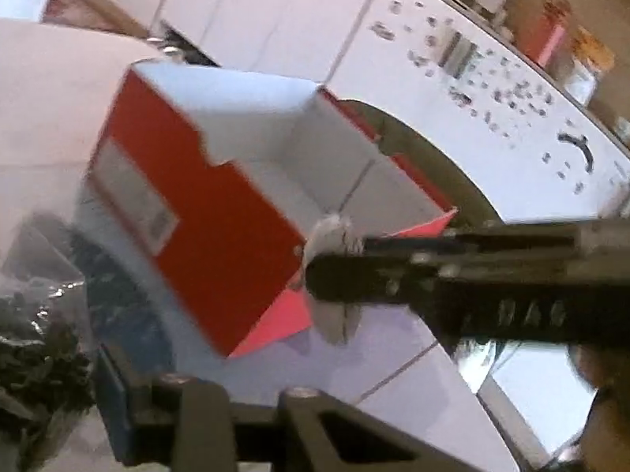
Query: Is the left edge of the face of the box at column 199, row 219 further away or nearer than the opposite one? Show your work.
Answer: Normal (right, down, forward): [-0.53, 0.13, -0.84]
Result: Further away.
